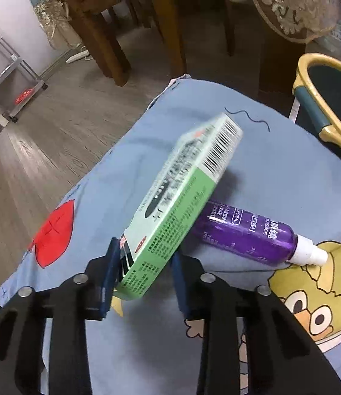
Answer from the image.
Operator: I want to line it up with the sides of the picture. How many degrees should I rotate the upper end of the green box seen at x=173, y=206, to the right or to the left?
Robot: Turn it 30 degrees left
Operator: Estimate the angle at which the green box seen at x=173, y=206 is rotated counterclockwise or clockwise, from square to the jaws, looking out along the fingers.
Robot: 31 degrees CW
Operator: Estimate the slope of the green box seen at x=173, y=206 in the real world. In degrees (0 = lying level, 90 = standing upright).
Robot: 5 degrees
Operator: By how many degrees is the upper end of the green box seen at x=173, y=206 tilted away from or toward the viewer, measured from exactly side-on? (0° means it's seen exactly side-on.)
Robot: 7 degrees away
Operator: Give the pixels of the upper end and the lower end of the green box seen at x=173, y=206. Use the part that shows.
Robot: x=222, y=112 and x=117, y=297
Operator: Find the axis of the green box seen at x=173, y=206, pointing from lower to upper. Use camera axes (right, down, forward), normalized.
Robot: x=0.49, y=-0.86, z=0.11
